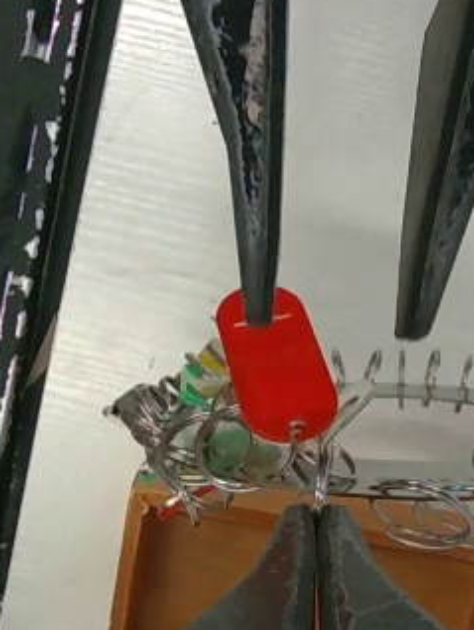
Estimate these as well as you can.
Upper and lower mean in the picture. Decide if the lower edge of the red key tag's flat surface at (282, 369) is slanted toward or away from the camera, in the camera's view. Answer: Toward the camera
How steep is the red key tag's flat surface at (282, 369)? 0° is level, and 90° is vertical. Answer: 37°
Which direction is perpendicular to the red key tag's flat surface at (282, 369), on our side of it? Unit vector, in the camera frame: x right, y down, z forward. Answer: [-0.03, -0.56, -0.83]
